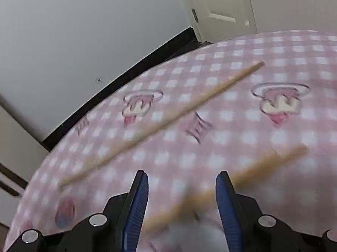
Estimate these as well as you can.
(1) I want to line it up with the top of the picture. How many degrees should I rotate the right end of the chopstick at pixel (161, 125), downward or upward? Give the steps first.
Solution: Ends: right (263, 62); left (60, 188)
Result: turn it 32° down
